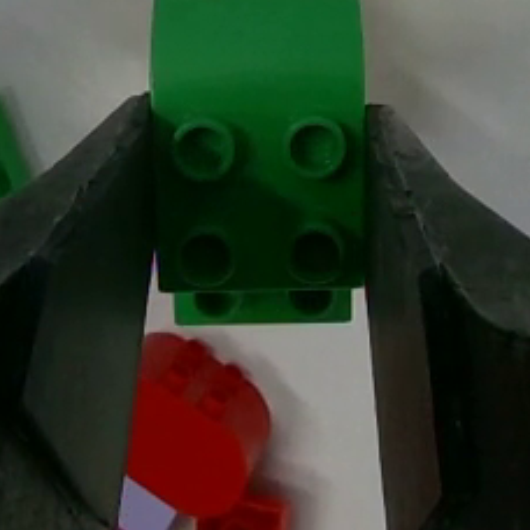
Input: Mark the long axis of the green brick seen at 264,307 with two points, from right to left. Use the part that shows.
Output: 352,304 and 175,310
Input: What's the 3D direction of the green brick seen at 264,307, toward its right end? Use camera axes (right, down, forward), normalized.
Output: [1.00, -0.03, 0.03]
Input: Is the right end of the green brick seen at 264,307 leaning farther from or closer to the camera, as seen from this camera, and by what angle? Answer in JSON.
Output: {"direction": "farther", "degrees": 1}
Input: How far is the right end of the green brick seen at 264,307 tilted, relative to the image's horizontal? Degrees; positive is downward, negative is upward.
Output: -2
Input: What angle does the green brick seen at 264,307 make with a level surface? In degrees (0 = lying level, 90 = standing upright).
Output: 18 degrees.
